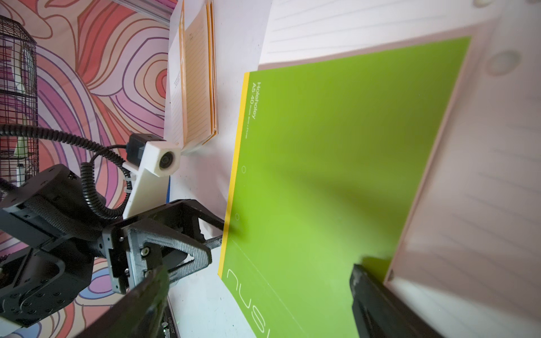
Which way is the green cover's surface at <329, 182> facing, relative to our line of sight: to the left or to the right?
to the left
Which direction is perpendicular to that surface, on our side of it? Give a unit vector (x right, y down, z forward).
[-0.75, -0.01, -0.66]
